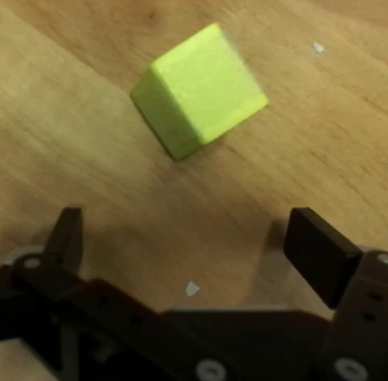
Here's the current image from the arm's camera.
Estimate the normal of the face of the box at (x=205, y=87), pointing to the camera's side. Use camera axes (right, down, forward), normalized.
[0.25, -0.01, -0.97]

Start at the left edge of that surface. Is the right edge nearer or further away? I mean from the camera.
further away

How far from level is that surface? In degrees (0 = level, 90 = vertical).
1 deg

